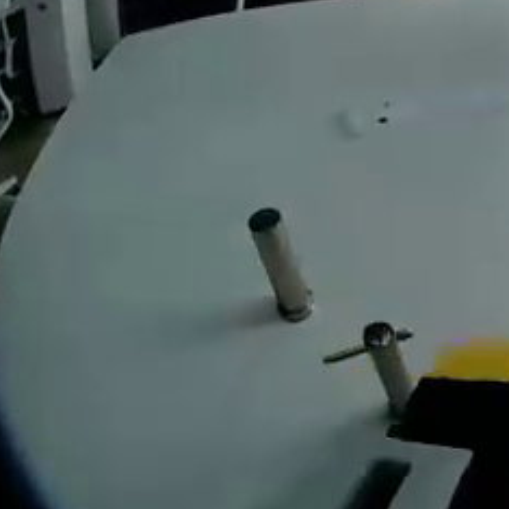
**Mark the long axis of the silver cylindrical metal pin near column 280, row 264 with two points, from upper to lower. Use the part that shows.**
column 260, row 209 and column 302, row 318

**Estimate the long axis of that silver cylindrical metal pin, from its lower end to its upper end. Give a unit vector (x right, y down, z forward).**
x=-0.31, y=-0.75, z=-0.59

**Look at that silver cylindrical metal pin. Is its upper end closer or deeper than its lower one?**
closer

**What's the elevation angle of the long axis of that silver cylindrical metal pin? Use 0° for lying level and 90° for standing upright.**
88 deg

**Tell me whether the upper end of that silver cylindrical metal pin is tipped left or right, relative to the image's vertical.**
left

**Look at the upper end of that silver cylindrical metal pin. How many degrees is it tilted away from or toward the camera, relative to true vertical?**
2 deg away

